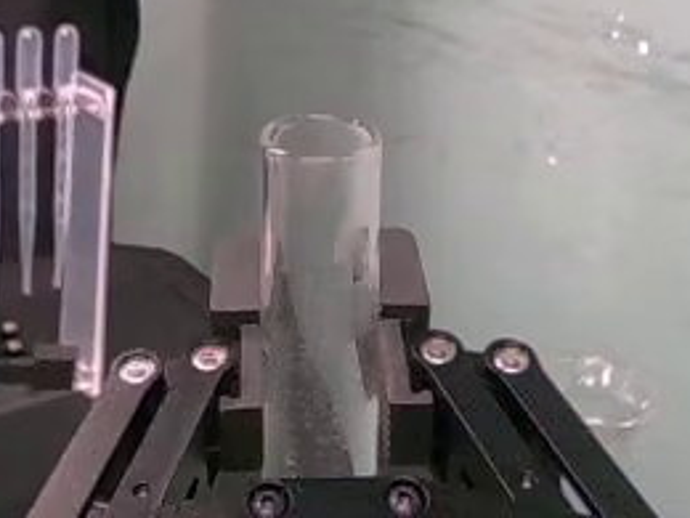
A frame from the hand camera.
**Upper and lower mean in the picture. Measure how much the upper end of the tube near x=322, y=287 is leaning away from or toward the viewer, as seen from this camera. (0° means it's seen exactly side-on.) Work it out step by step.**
Ends: upper x=325, y=115; lower x=318, y=479
Axis, lower to upper (right, down, forward): x=0.03, y=-0.94, z=-0.34
Result: 22 degrees toward

